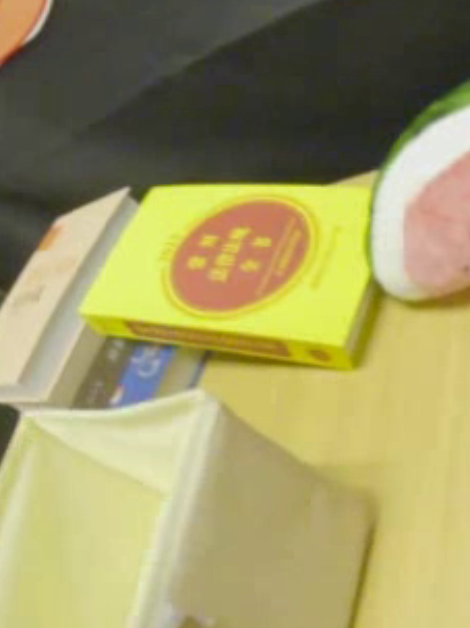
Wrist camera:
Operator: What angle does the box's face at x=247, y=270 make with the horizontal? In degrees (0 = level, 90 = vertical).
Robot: 19 deg
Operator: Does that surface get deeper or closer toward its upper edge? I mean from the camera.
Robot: Deeper
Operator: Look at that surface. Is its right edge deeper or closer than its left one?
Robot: Closer
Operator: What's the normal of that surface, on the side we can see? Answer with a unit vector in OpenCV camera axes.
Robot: x=-0.39, y=-0.53, z=-0.75
